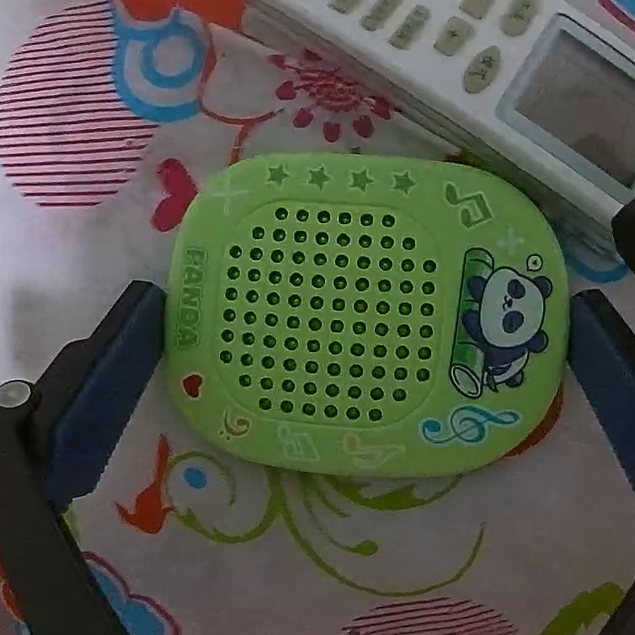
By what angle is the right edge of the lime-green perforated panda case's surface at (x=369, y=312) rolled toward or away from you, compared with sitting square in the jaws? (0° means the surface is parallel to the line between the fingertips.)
2° toward

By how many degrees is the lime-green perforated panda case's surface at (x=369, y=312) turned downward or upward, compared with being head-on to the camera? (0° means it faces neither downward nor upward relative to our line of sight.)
0°

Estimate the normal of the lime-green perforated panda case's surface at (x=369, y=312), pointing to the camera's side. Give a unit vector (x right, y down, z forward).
(-0.11, 0.02, -0.99)

